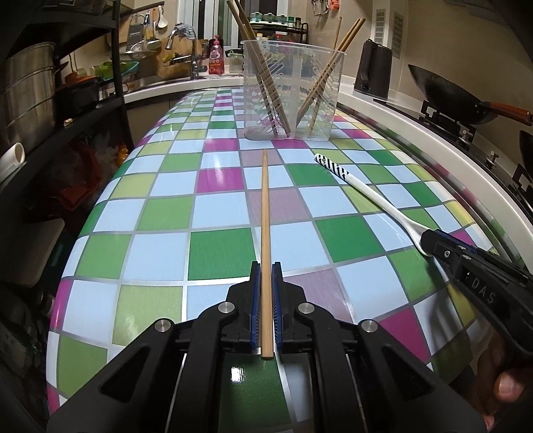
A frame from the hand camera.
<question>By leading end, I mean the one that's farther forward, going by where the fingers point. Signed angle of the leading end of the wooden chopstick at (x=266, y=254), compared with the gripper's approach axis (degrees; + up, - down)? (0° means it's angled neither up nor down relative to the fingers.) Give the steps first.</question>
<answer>Ends: upper (x=264, y=149); lower (x=267, y=358)
Axis, lower to upper (right, down, forward): (-0.01, -0.62, 0.78)
Fingers: (-0.01, -0.26, 0.96)
Result: 23</answer>
